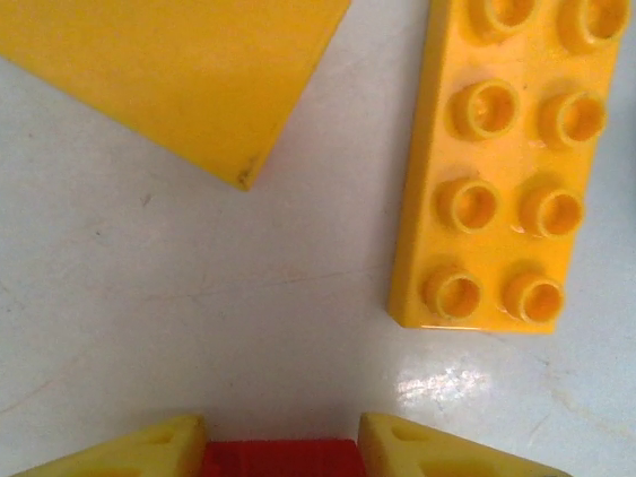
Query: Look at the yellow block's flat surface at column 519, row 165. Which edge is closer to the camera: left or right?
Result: left
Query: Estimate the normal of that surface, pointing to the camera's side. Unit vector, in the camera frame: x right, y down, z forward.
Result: x=0.17, y=0.15, z=-0.97
